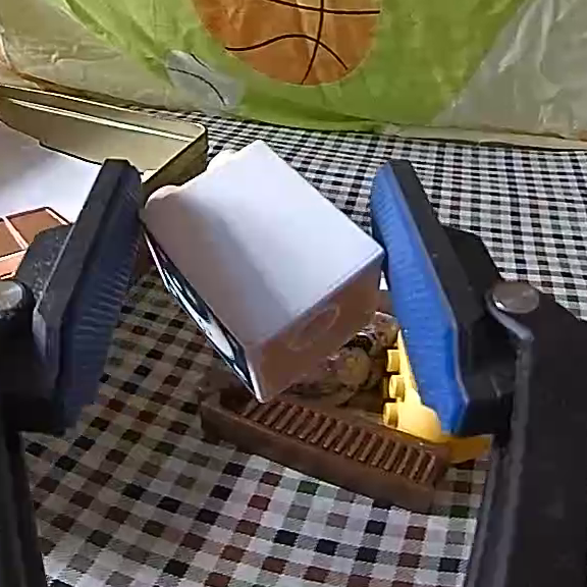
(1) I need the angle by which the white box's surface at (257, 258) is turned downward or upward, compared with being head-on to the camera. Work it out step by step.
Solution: Normal (right, down, forward): x=-0.03, y=-0.35, z=-0.93
Result: upward by 24 deg
